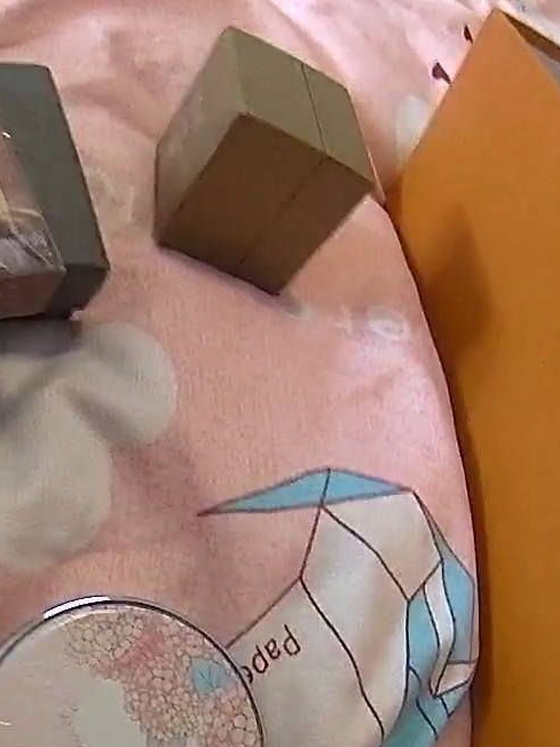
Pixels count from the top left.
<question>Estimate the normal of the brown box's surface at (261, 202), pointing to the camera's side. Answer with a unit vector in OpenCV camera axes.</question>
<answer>[0.00, 0.74, -0.68]</answer>
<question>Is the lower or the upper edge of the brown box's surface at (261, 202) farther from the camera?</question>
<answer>lower</answer>
